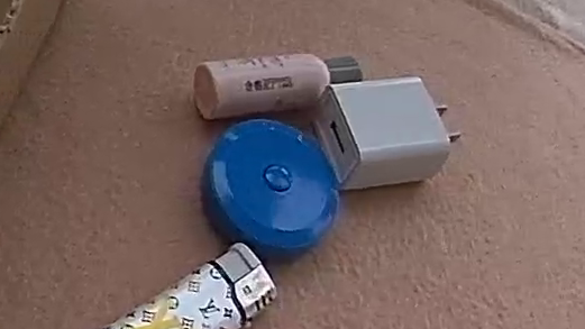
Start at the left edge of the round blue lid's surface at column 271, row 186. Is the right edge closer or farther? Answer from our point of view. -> Farther.
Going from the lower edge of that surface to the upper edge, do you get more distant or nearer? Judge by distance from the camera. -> More distant.
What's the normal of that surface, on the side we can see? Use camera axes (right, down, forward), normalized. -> x=0.34, y=-0.53, z=-0.78
